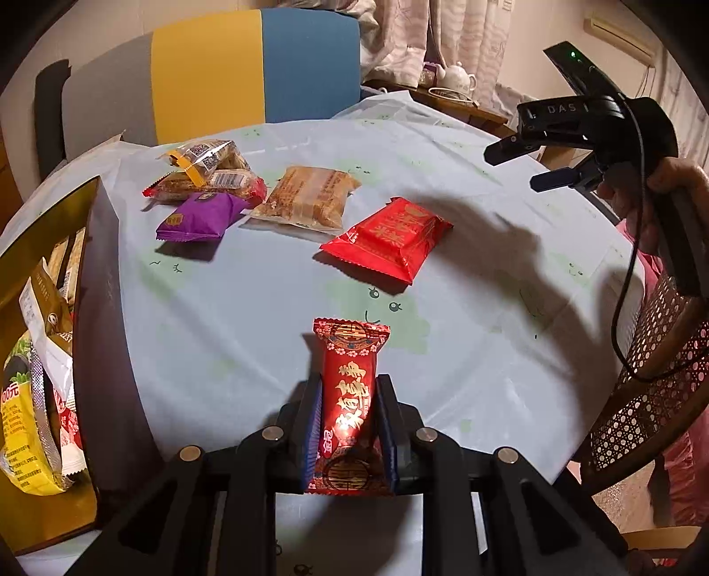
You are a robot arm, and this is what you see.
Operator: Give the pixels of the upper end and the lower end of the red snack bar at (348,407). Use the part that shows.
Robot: (351,319) and (345,494)
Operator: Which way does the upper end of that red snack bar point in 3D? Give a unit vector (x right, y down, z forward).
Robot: [0.01, -0.76, 0.65]
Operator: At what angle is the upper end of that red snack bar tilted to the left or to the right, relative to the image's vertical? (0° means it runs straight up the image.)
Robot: Right by 2 deg.
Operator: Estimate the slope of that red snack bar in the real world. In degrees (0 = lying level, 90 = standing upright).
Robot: 1 deg.
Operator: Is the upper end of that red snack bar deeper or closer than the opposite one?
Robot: Deeper.
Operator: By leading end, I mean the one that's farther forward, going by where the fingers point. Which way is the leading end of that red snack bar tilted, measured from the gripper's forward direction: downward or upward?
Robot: Up.
